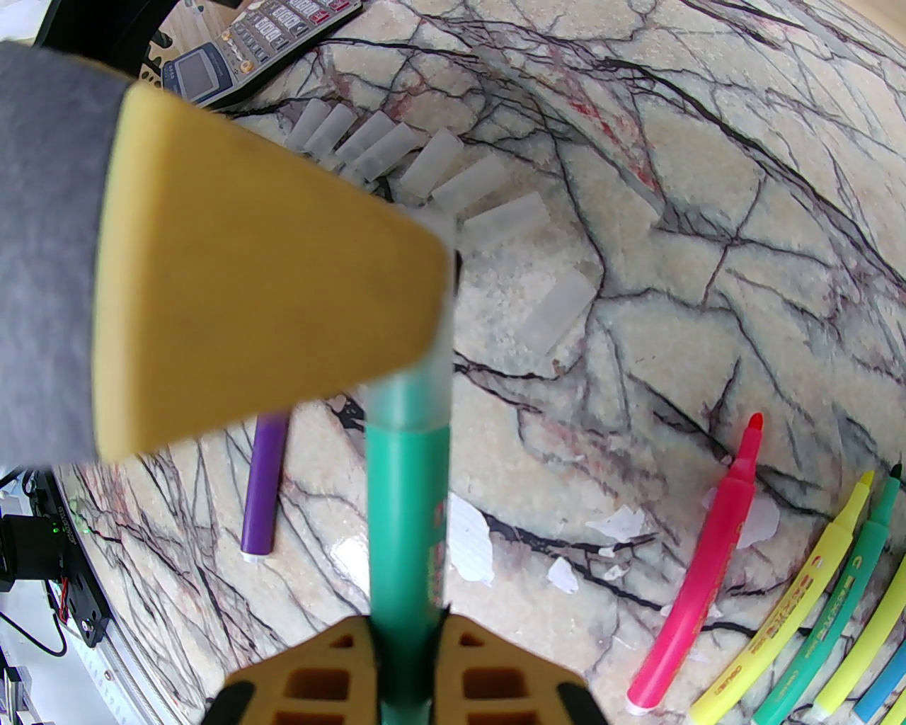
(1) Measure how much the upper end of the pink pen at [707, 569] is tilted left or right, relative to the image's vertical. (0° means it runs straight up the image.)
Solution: 23° right
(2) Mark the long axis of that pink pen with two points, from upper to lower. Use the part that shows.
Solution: [756, 412] and [630, 713]
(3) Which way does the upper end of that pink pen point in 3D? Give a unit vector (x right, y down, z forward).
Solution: [0.32, -0.94, 0.11]
